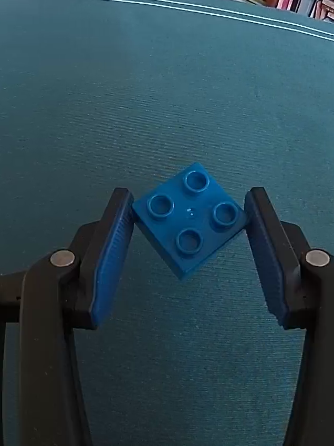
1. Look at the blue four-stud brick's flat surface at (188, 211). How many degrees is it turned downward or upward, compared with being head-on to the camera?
18 degrees upward
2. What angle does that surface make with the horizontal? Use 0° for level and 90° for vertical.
13 degrees
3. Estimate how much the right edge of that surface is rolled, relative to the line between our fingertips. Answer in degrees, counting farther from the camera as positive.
0
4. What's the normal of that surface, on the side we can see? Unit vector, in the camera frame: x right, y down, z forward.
[-0.04, -0.27, -0.96]
